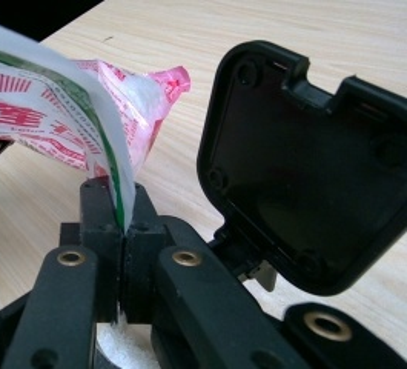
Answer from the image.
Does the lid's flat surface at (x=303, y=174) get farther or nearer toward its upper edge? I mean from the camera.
nearer
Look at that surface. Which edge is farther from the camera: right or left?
the left edge
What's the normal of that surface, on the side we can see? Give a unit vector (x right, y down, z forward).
[-0.79, 0.33, -0.52]
